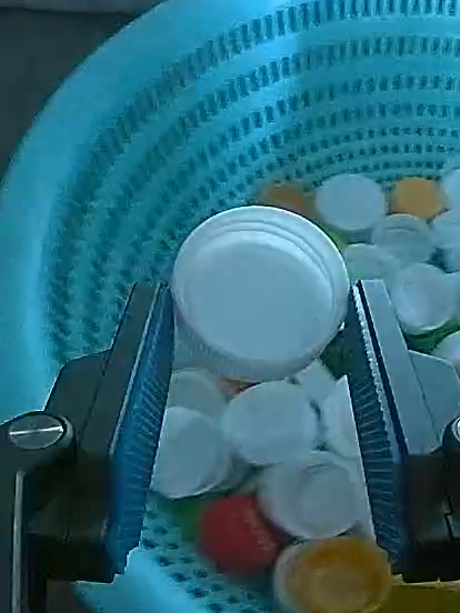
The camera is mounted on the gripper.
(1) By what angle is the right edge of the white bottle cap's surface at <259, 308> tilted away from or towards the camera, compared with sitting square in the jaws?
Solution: 0 deg.
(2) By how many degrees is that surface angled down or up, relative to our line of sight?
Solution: Up by 13 deg.
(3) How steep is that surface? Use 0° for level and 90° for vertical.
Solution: 18 deg.
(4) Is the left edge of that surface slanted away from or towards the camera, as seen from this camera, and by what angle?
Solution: Towards by 2 deg.
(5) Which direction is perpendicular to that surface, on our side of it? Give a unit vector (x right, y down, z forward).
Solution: [-0.01, -0.23, -0.97]
